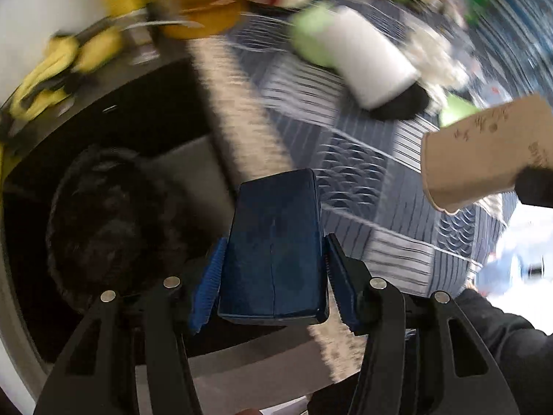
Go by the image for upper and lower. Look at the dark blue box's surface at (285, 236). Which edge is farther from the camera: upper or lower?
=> upper
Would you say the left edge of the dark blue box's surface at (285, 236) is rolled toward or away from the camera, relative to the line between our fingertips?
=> away
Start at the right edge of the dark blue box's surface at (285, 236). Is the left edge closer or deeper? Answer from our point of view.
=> deeper
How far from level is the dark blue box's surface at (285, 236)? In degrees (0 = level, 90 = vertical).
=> 37 degrees
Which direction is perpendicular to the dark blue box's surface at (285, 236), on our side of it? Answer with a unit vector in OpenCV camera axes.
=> x=-0.28, y=-0.60, z=-0.75
